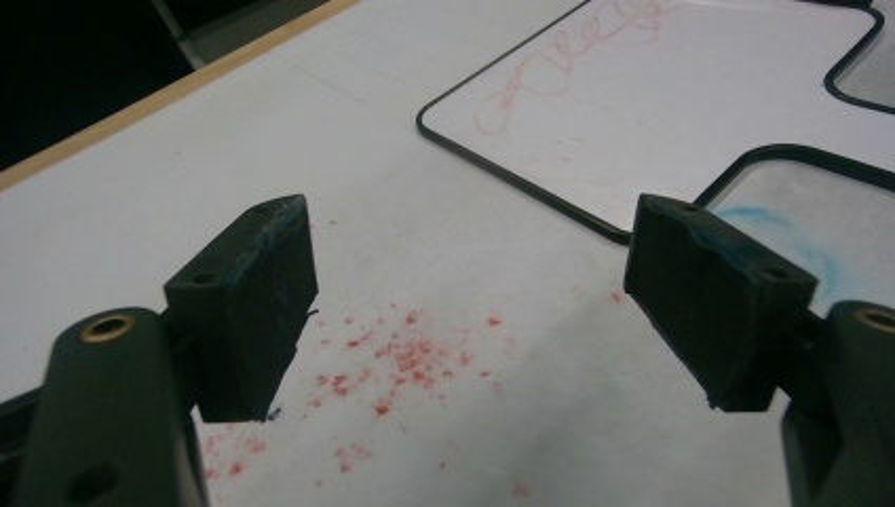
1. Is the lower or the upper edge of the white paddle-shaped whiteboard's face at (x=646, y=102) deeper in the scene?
Upper
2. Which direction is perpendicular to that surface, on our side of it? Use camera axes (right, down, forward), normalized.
[-0.22, -0.64, -0.74]
